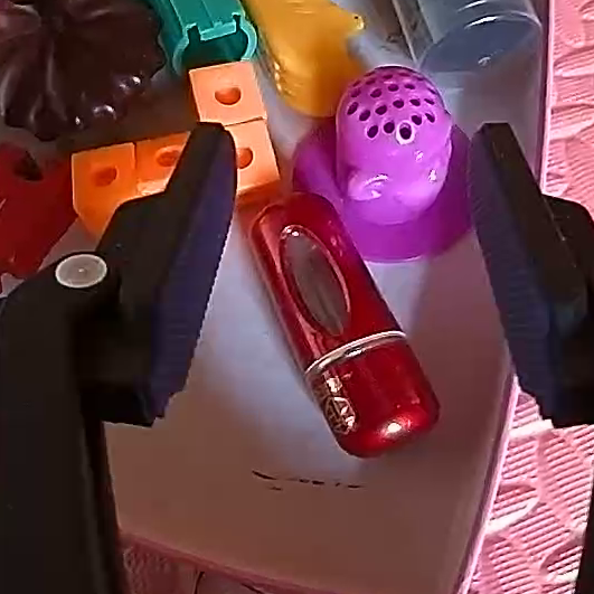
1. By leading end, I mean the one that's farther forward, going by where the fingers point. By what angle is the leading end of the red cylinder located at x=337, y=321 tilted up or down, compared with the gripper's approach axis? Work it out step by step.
Ends: upper x=281, y=191; lower x=396, y=448
Axis, lower to upper (right, down, forward): [-0.33, -0.86, 0.40]
Fingers: [0.07, -0.68, 0.73]
Result: Up by 23 degrees.
